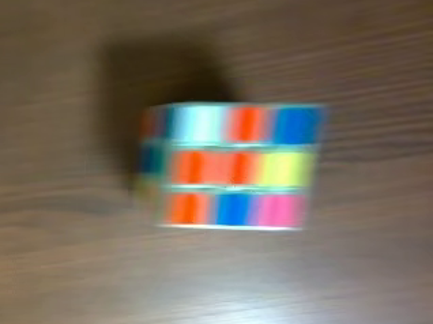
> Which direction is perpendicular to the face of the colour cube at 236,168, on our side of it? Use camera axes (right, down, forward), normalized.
[0.34, 0.10, -0.94]
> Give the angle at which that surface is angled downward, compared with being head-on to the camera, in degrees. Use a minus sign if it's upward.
7
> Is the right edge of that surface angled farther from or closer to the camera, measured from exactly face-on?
farther from the camera
